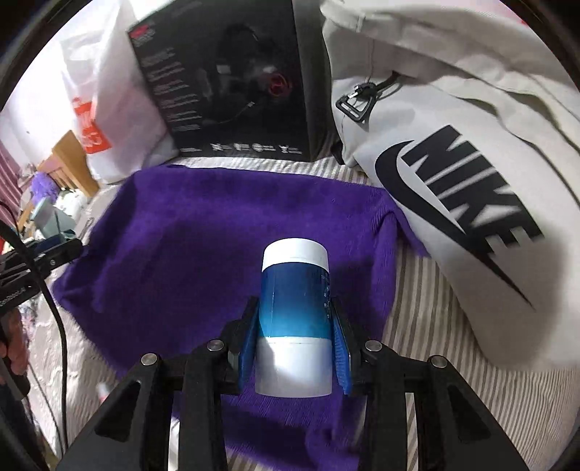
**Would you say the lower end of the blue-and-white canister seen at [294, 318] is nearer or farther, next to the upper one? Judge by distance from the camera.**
Nearer

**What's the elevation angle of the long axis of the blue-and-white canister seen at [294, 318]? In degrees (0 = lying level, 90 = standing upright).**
1 degree

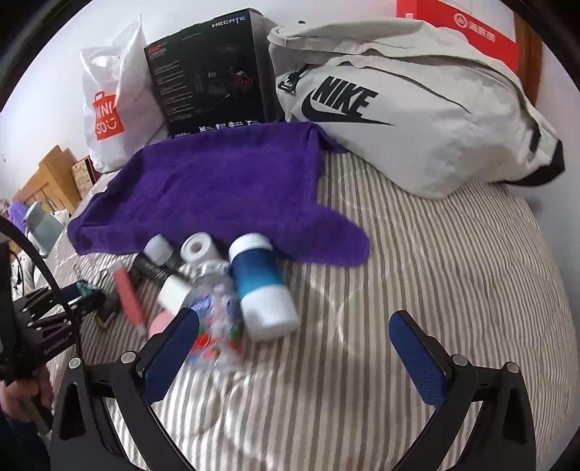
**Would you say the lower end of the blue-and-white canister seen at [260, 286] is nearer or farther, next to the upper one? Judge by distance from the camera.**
Nearer

